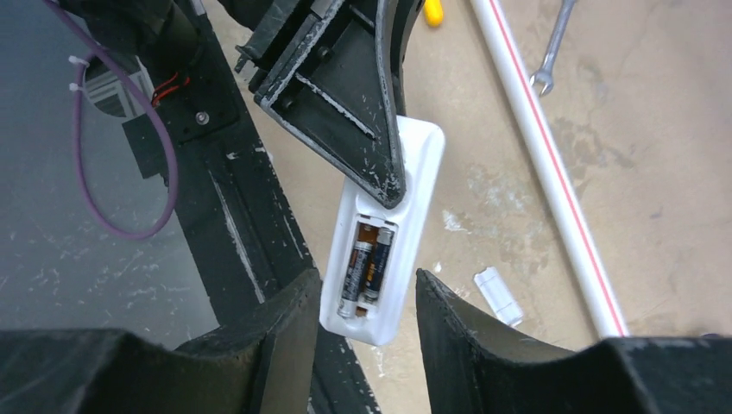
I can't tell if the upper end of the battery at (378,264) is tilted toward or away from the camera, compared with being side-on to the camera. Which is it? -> toward the camera
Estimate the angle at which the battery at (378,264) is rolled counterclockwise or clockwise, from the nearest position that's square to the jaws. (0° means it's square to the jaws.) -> 16 degrees clockwise
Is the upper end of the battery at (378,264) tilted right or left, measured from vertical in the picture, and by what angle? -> 14 degrees right
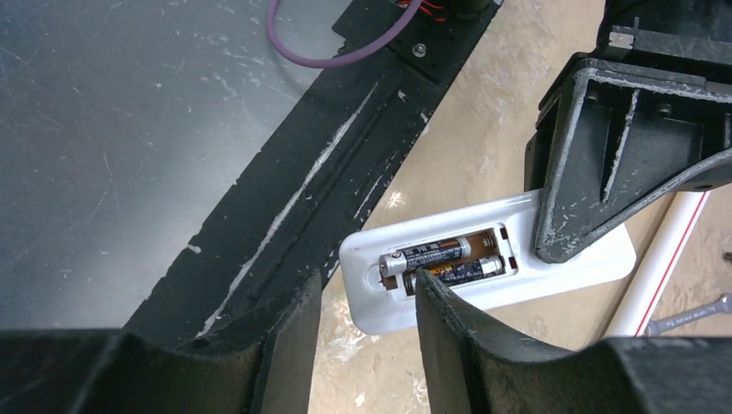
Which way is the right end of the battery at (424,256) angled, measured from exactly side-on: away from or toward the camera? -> away from the camera
